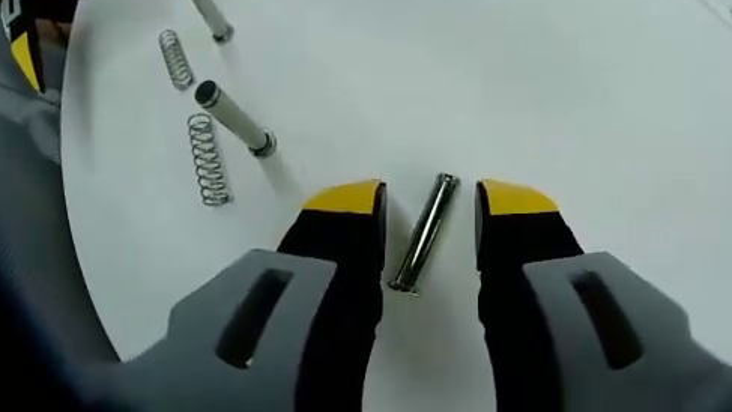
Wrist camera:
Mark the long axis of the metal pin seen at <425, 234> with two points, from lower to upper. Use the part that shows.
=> <399, 291> and <449, 175>
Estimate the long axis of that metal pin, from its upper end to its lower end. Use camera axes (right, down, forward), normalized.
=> x=-0.43, y=0.90, z=-0.08
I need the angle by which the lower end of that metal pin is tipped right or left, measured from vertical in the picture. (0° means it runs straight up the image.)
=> 23 degrees left.
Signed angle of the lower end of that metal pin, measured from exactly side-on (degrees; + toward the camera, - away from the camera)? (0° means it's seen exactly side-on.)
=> 4
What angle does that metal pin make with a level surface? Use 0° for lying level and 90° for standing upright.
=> 0 degrees.
